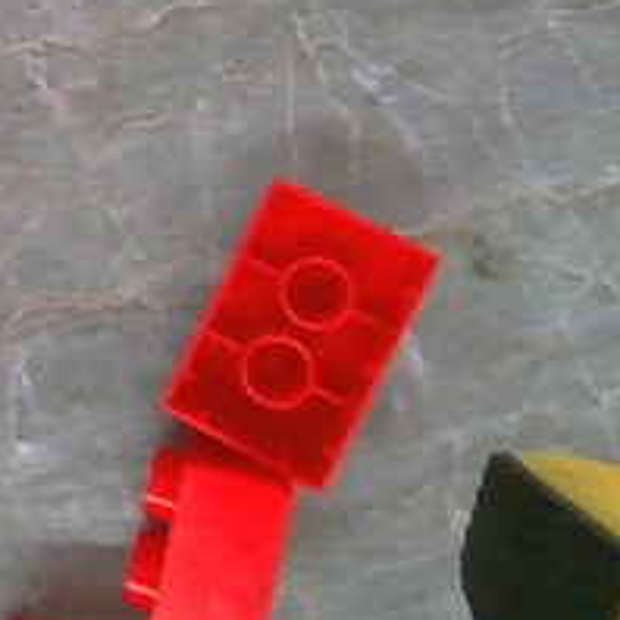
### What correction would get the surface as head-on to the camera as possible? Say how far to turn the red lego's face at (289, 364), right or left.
turn it left by 1 degree

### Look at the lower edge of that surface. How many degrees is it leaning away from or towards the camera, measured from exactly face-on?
away by 2 degrees

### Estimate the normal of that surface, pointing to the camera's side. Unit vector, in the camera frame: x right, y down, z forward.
(0.03, 0.00, -1.00)

